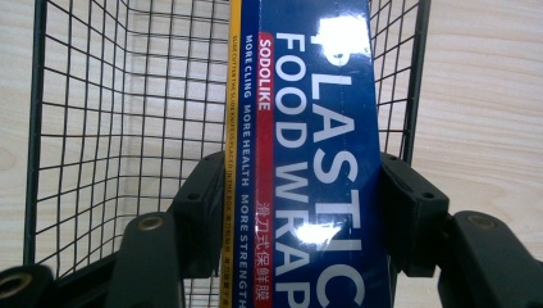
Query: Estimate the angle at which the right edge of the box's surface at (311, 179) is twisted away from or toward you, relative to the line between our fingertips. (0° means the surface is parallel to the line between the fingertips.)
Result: away from me by 7°
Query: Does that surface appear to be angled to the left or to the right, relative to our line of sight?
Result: to the right
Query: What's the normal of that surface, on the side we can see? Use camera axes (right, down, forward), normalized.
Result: [0.12, -0.19, -0.98]
